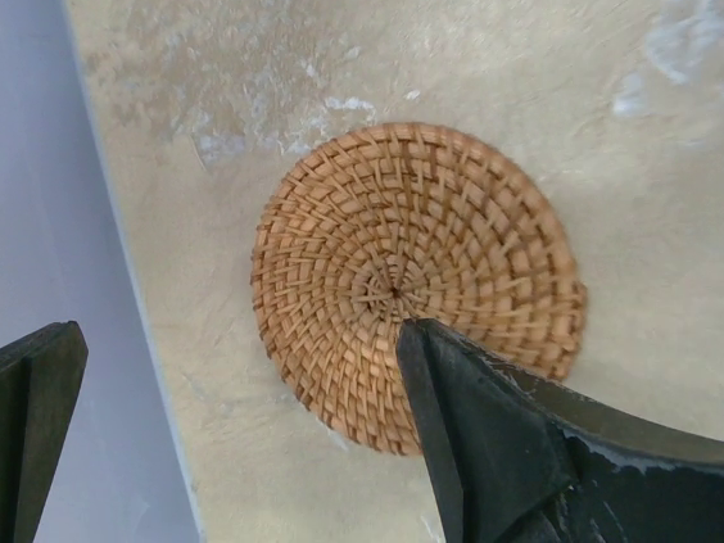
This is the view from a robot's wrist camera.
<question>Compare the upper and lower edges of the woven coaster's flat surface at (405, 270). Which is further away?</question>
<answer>lower</answer>
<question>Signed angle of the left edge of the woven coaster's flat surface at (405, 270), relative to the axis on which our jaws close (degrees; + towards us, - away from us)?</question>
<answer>-31</answer>
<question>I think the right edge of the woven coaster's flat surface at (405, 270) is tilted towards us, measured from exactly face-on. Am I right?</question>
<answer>yes</answer>
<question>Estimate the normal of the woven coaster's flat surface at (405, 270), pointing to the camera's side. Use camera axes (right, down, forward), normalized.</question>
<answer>[-0.37, 0.15, -0.92]</answer>
